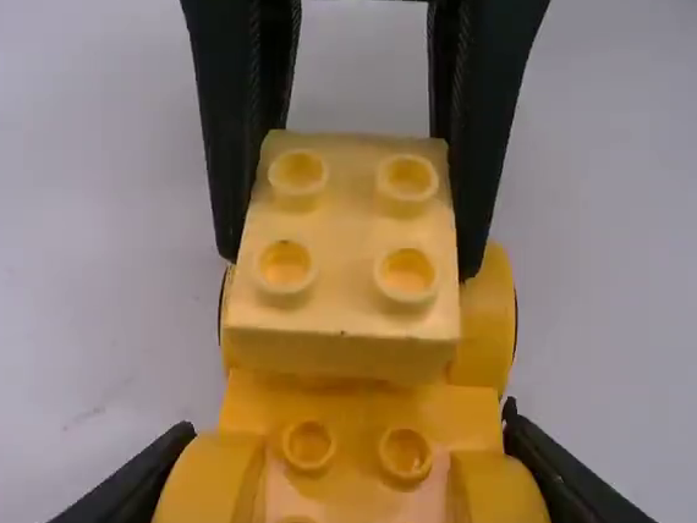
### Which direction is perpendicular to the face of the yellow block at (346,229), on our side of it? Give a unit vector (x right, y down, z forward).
x=-0.06, y=-0.38, z=-0.92

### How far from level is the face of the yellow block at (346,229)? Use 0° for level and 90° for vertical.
17°

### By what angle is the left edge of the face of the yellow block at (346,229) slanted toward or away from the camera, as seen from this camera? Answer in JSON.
{"direction": "away", "degrees": 4}

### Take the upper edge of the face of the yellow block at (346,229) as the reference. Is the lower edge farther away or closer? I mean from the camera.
closer

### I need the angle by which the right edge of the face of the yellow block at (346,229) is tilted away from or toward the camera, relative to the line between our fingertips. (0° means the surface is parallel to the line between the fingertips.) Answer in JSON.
{"direction": "toward", "degrees": 3}

